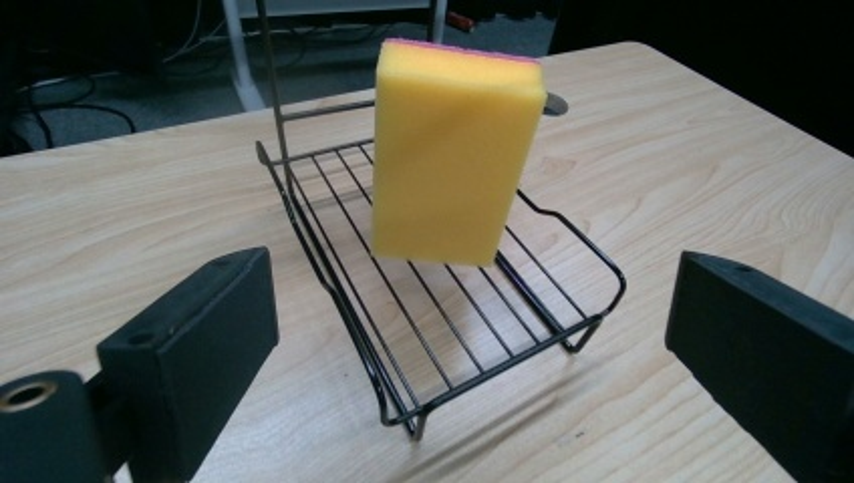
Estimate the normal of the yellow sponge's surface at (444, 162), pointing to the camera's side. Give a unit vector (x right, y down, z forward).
[-0.02, 0.70, -0.71]
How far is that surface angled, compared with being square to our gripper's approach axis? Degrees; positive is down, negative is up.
27
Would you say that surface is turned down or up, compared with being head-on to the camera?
Down
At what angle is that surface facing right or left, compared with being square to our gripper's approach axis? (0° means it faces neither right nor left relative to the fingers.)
1° left
